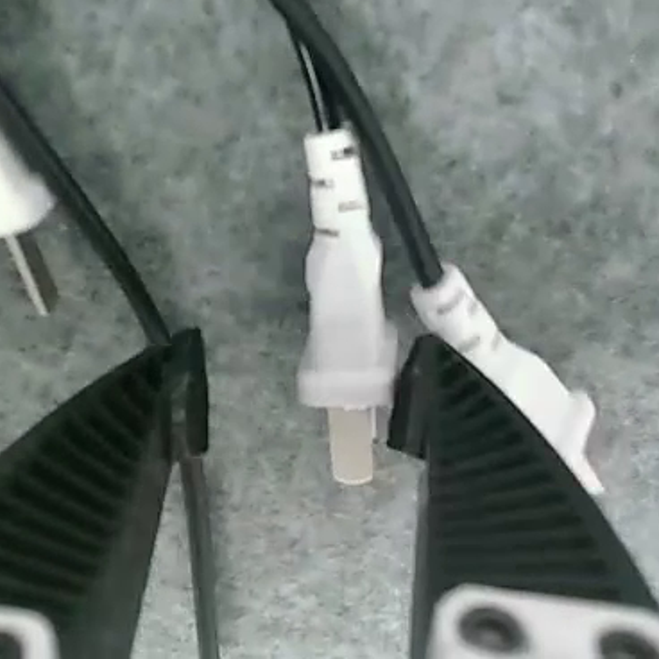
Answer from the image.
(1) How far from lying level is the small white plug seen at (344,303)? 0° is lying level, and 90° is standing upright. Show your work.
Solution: Ends: upper (337,129); lower (352,484)
Axis, lower to upper (right, down, forward): [-0.04, -0.95, -0.30]
Up: [0.15, 0.51, -0.85]
Result: 14 degrees
